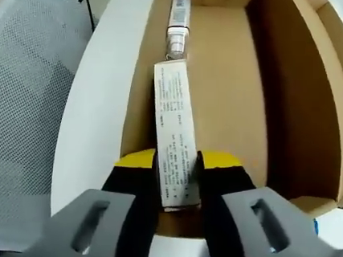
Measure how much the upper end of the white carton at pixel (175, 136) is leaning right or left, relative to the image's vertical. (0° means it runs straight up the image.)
Left by 5°
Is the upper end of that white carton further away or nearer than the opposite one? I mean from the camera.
Further away
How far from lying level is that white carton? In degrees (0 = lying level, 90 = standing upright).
0°
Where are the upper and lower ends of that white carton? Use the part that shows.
(170, 60) and (181, 210)
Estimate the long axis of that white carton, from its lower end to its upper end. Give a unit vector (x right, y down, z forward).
(-0.07, -0.98, 0.21)
